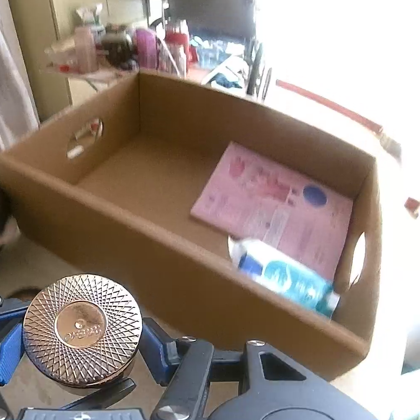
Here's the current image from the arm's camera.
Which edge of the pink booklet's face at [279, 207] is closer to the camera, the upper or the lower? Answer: lower
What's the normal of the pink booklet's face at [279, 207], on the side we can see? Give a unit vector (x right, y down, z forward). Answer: [0.04, -0.56, -0.83]
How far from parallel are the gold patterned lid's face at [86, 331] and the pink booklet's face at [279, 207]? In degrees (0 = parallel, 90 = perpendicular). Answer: 12°
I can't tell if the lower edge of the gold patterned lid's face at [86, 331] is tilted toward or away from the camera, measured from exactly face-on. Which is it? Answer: toward
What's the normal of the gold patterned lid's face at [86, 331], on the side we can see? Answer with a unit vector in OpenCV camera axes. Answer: [0.15, -0.69, -0.71]
